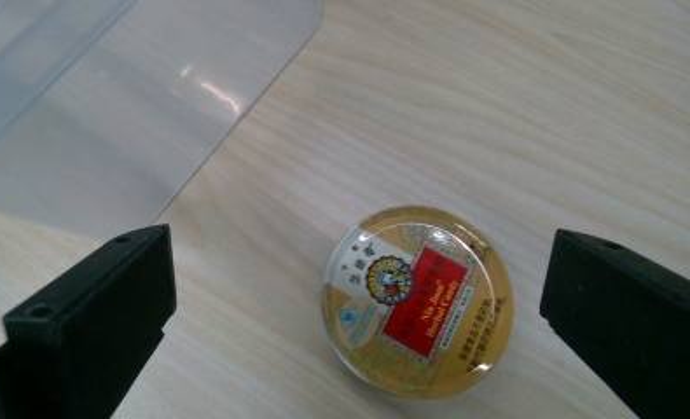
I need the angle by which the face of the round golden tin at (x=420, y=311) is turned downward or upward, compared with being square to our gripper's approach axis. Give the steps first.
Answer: Normal (right, down, forward): [0.05, -0.28, -0.96]
Fingers: [-0.07, -0.31, 0.95]
Result: upward by 34 degrees
